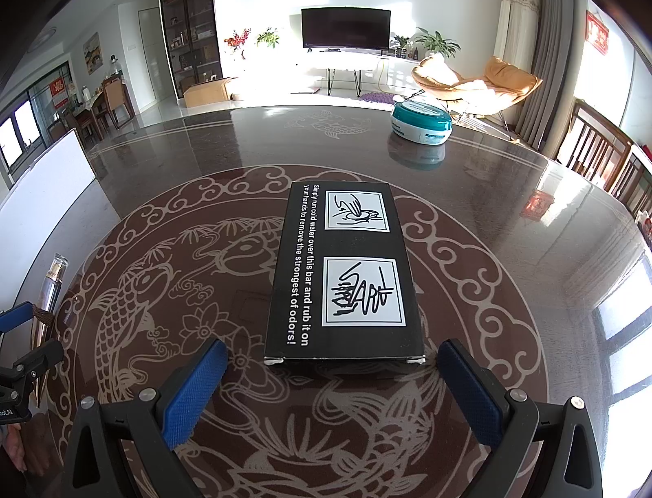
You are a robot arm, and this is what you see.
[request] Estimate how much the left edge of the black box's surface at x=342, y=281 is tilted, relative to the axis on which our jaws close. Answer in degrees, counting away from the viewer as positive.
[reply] 1
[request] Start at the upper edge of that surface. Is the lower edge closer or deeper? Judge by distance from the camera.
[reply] closer
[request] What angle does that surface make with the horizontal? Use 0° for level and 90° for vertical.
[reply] 0°
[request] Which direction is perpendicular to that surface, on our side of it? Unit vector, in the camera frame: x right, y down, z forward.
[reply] [-0.02, -0.65, -0.76]
